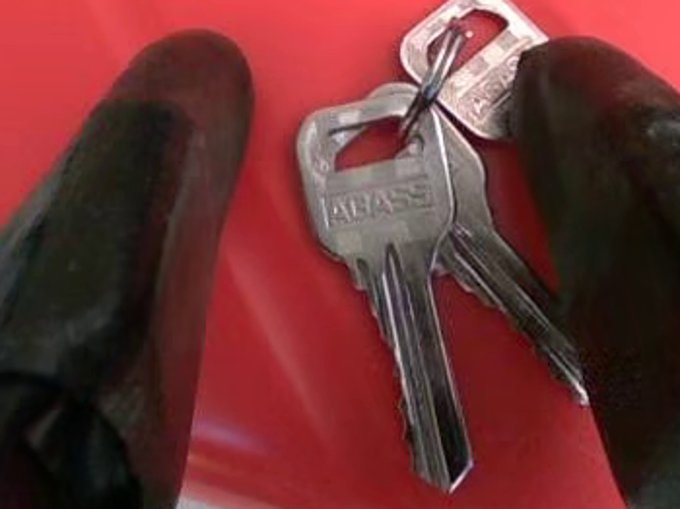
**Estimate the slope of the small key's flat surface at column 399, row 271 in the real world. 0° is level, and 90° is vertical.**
3 deg

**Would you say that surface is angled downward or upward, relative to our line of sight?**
Up

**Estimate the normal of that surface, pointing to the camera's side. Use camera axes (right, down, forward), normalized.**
(-0.06, -0.18, -0.98)

